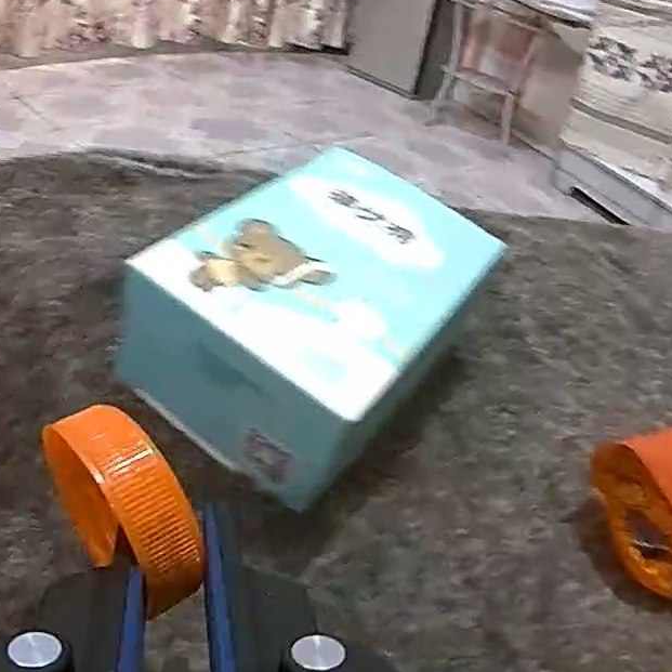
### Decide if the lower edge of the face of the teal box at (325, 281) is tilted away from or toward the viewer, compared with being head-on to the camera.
Toward.

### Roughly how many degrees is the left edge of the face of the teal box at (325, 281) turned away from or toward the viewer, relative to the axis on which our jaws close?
6° toward.

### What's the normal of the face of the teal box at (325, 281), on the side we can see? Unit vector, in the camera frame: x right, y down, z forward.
(0.29, -0.69, -0.66)

